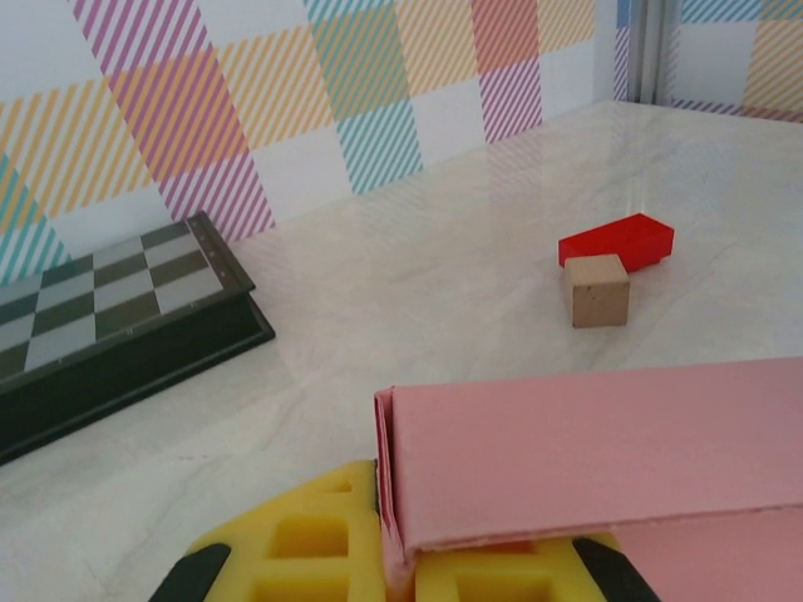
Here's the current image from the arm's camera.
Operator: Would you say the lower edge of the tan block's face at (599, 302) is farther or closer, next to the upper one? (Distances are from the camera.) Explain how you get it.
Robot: Normal (right, down, forward): [-0.16, 0.57, -0.81]
Result: Farther.
